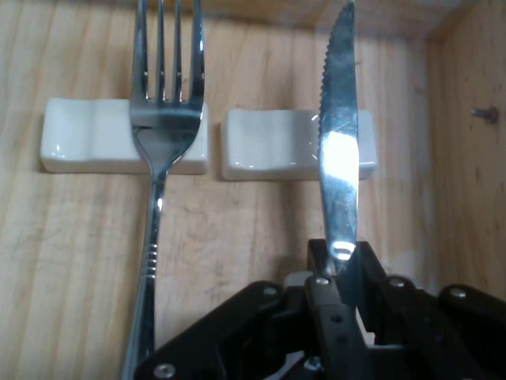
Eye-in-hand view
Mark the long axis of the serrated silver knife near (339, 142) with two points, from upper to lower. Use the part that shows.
(336, 3) and (342, 273)
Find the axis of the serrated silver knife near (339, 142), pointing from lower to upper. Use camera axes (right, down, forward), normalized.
(0.01, -0.98, 0.18)
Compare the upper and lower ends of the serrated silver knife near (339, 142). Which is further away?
The upper end.
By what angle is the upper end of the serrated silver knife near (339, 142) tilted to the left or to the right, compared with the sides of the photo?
To the left by 1°.
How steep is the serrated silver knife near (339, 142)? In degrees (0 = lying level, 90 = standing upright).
8°.
